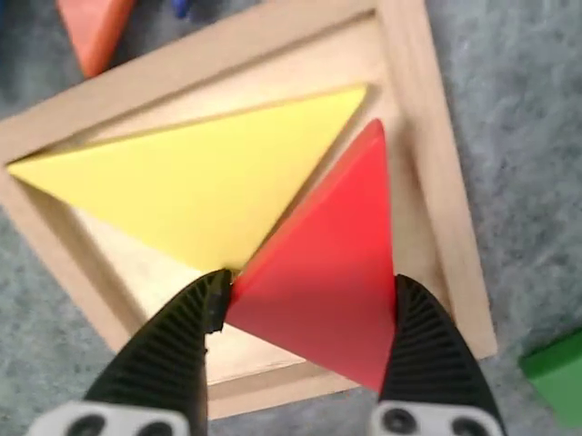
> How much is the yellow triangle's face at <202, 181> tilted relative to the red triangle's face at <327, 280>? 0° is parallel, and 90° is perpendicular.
2°
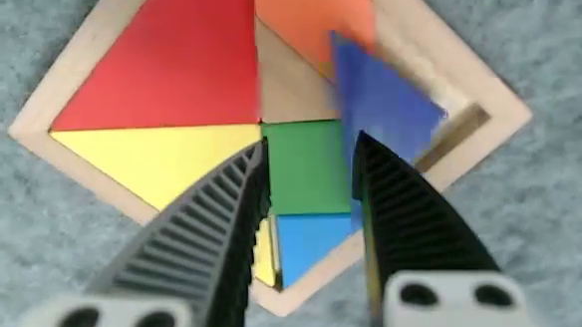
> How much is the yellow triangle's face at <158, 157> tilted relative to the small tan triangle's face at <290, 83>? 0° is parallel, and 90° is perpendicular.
1°
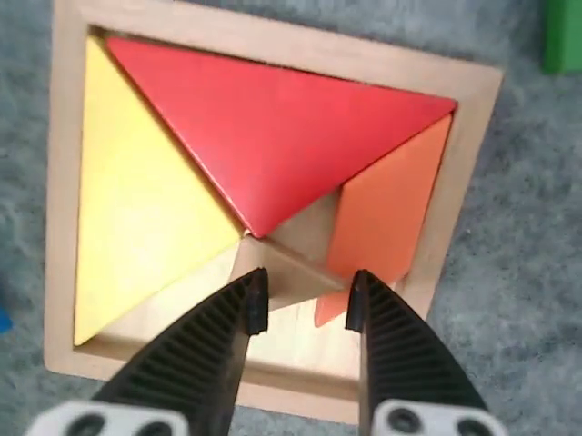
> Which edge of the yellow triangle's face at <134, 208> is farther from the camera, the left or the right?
left
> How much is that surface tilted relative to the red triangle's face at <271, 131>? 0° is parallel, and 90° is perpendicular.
2°
